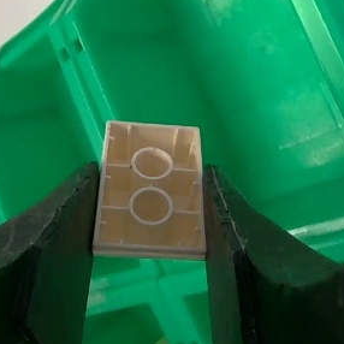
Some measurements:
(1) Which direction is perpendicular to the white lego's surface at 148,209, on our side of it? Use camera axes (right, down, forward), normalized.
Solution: (0.09, -0.50, -0.86)
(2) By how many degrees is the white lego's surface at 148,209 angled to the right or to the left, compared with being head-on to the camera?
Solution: right by 3°
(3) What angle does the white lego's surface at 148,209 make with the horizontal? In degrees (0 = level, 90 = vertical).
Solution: 61°
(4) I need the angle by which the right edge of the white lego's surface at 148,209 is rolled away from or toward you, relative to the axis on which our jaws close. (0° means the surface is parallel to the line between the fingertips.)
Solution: away by 5°
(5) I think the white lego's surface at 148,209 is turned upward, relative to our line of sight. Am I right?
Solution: yes
